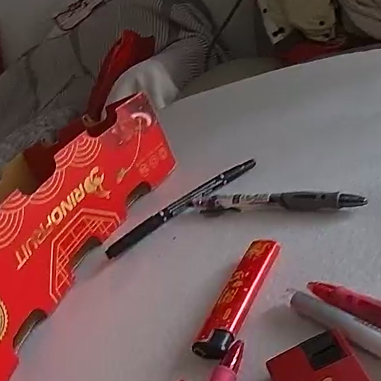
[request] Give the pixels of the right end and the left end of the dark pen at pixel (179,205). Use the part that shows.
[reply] (255,160) and (106,256)
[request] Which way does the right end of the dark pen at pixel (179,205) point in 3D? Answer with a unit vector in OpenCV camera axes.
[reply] (0.83, -0.50, 0.24)
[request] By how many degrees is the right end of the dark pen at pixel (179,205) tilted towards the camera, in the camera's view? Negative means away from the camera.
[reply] -12
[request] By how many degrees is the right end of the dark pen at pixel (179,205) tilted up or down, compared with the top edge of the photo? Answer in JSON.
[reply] {"direction": "up", "degrees": 33}
